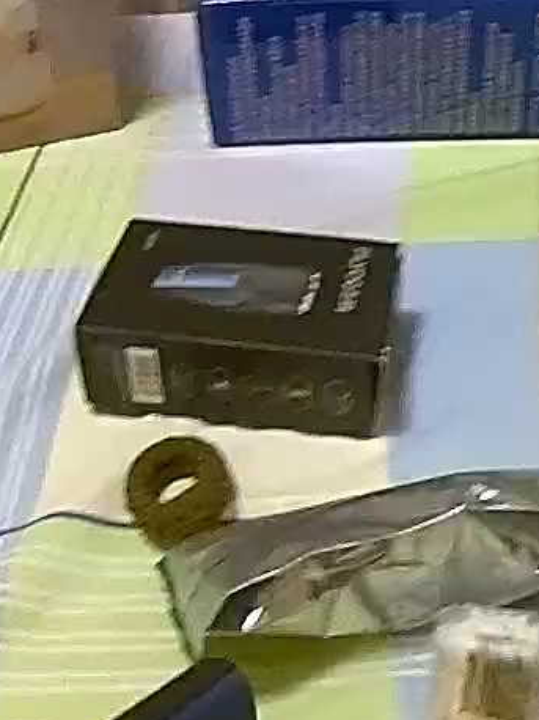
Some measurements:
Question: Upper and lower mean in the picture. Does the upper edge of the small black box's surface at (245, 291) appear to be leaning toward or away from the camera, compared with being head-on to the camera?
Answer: Away.

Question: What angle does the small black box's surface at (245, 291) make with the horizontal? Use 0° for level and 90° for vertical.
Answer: 2 degrees.

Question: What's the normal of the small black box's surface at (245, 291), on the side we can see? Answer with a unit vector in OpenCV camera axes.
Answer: x=-0.07, y=-0.74, z=-0.67

